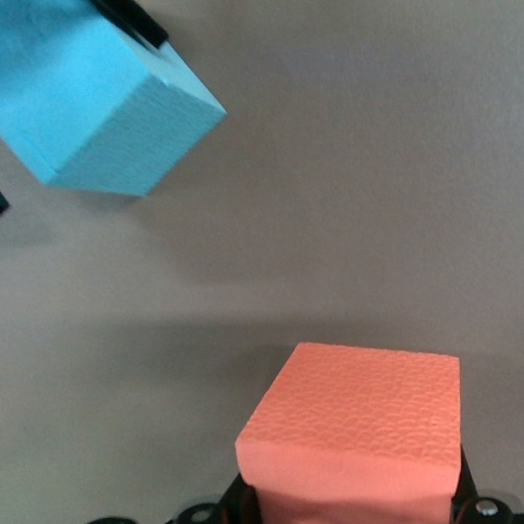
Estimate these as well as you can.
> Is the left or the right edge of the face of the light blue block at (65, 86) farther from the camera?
left
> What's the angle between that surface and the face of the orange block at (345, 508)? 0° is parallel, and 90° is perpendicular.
10°
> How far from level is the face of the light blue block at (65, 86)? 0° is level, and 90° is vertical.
1°
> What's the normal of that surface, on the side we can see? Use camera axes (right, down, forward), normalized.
[-0.36, 0.07, -0.93]
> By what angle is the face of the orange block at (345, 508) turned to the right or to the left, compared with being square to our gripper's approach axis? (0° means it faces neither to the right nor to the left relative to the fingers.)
left by 8°
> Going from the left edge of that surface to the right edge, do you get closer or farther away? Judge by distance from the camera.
closer
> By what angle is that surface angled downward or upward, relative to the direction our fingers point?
down by 11°
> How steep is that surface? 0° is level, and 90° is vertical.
9°
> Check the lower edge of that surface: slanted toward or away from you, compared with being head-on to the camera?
away
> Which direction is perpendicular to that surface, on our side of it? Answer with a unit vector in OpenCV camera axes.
[-0.37, 0.24, -0.90]
